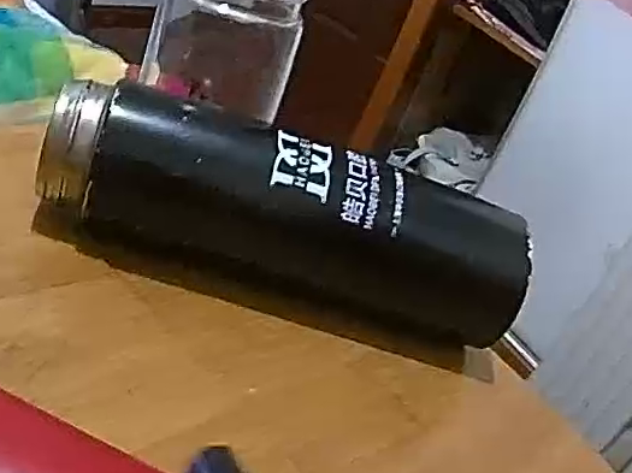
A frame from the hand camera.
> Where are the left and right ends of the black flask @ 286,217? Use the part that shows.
44,138 and 523,305
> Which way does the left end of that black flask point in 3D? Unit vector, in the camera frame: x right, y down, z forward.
[-0.92, -0.31, -0.25]
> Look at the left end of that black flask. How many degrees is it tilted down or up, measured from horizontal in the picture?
19 degrees up
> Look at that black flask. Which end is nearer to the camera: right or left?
left
